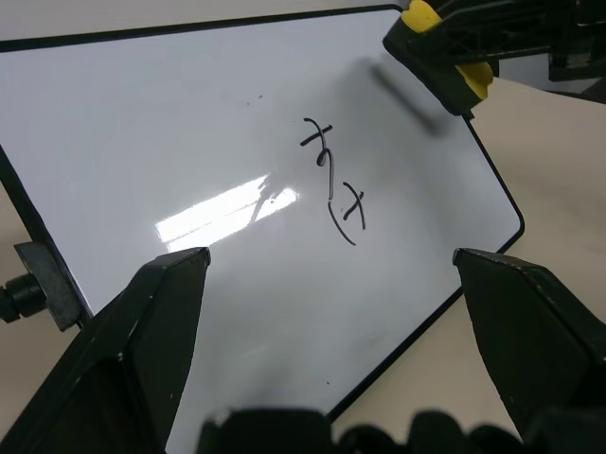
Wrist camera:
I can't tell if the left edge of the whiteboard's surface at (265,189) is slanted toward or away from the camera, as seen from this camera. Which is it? toward
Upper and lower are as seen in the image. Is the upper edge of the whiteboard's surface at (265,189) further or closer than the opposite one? further
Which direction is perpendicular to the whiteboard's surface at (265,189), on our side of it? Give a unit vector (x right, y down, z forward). (0.47, -0.29, -0.84)
